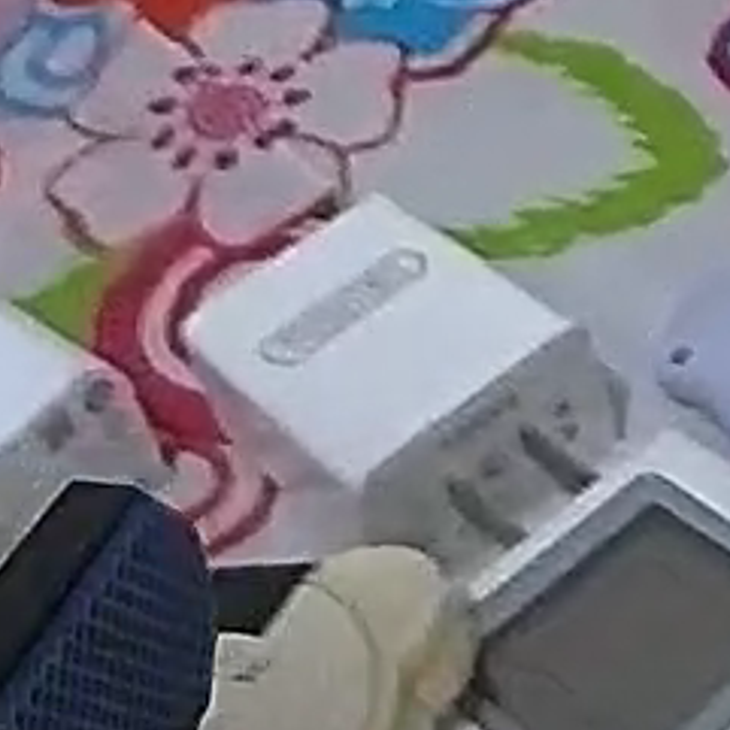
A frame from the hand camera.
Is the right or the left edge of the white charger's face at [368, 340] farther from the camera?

the left edge

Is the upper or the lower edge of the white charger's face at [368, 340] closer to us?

the lower edge

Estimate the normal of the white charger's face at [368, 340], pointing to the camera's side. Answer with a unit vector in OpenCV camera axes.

x=-0.26, y=-0.69, z=-0.68

